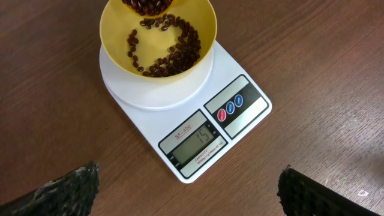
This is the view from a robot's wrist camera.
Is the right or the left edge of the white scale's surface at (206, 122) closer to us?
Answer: Left.
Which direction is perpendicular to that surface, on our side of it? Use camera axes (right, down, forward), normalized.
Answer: (0.08, -0.14, -0.99)
